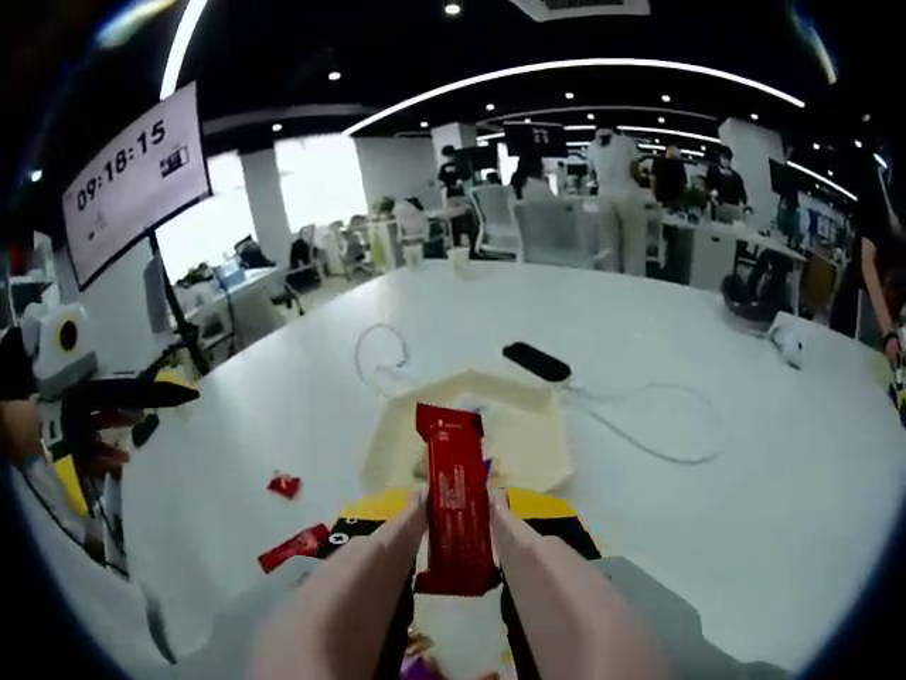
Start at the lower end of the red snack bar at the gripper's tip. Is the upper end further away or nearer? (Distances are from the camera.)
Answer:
Further away.
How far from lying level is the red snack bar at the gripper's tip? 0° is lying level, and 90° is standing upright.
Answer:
12°.
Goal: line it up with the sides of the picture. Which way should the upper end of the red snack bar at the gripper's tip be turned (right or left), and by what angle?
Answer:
Turn it right by 3°.
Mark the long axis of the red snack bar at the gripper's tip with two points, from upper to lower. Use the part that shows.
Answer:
[451, 402] and [462, 597]
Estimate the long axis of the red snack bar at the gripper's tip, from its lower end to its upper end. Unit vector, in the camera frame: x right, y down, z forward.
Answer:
x=-0.04, y=-0.65, z=0.76
